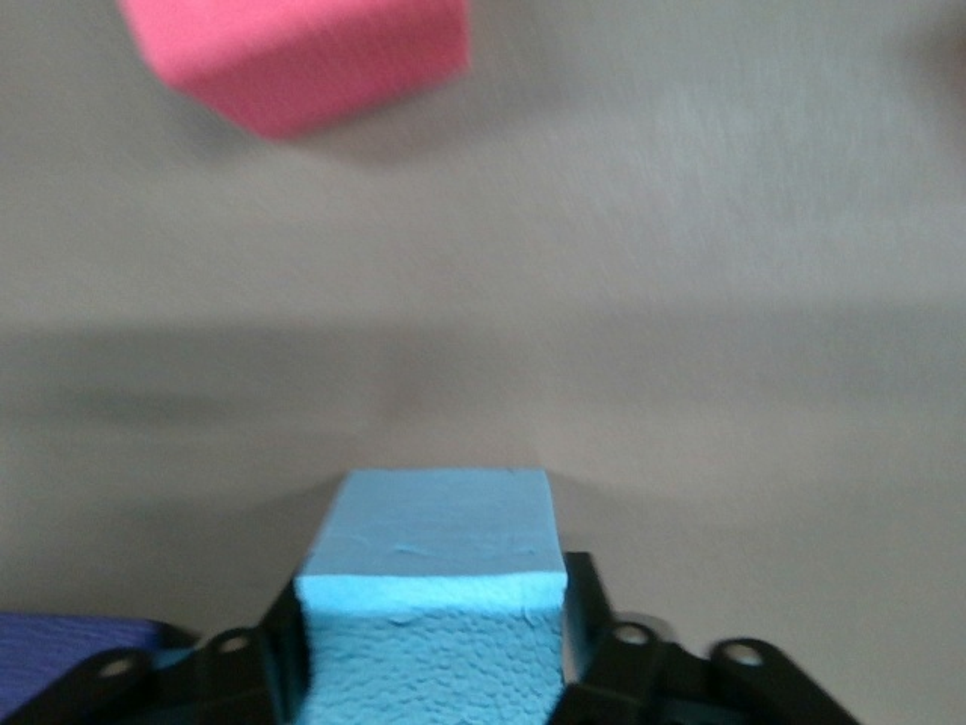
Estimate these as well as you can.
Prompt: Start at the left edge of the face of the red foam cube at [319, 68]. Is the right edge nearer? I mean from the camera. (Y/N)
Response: N

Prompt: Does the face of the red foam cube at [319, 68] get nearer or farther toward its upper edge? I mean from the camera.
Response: Nearer

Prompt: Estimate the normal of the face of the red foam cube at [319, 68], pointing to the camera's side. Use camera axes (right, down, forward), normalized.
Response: x=0.32, y=0.93, z=0.17

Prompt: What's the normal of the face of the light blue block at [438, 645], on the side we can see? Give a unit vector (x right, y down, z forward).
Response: x=0.05, y=0.08, z=-1.00

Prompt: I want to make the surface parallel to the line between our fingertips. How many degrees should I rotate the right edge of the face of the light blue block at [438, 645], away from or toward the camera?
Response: Turn it toward the camera by 3 deg

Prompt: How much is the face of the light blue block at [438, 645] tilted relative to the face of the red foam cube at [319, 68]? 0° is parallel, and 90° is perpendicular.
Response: 85 deg

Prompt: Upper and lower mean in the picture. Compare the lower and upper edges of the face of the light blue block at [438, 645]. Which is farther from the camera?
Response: Lower

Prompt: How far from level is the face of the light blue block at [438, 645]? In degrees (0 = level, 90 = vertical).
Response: 6 deg

